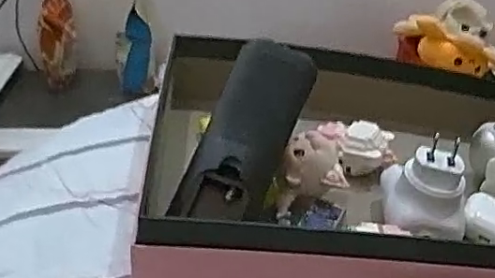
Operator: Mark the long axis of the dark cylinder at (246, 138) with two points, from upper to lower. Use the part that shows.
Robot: (286, 45) and (206, 232)
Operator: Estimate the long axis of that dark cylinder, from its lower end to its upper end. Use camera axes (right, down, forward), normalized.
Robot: [0.35, -0.83, 0.42]
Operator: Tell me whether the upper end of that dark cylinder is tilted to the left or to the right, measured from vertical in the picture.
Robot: right
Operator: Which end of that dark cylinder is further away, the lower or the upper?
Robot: upper
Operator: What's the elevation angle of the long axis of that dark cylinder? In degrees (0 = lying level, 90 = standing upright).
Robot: 34°
